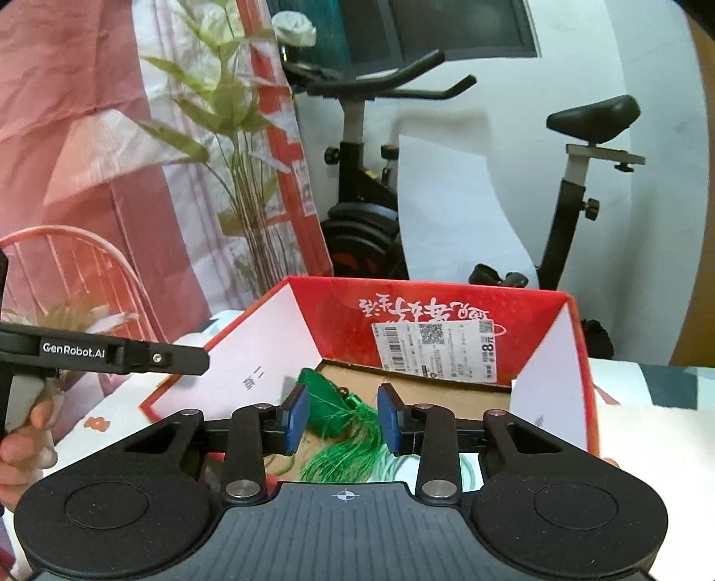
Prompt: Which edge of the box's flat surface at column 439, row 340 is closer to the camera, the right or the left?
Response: Right.

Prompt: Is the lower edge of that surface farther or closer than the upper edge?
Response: Farther.

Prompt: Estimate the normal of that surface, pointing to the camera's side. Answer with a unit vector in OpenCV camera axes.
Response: (-0.42, 0.41, -0.81)

